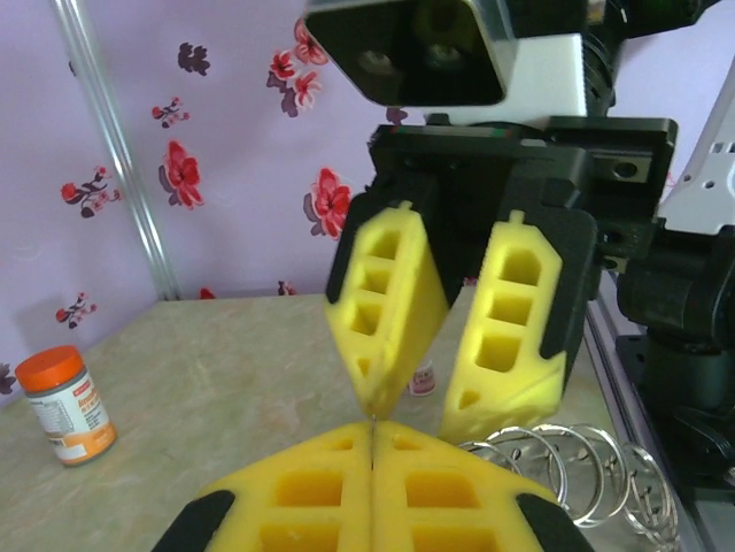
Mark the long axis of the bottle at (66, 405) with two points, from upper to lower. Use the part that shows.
(40, 352) and (93, 458)
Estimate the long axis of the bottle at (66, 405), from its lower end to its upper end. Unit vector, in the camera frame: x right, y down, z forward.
(-0.18, -0.92, -0.34)
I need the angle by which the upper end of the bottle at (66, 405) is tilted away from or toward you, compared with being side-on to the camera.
toward by 24 degrees
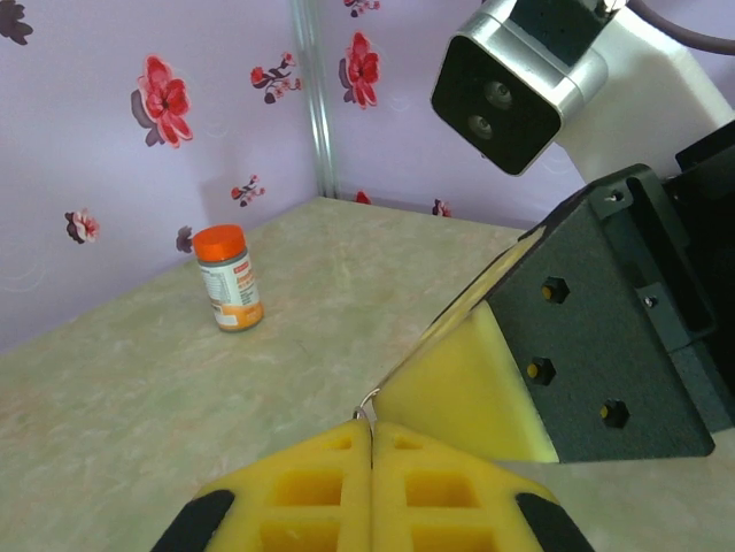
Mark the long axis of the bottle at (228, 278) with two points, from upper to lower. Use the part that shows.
(213, 226) and (244, 330)
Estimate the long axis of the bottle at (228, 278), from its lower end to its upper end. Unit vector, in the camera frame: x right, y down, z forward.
(-0.13, -0.89, -0.44)
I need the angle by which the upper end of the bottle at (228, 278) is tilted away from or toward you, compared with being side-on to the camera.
toward by 23 degrees
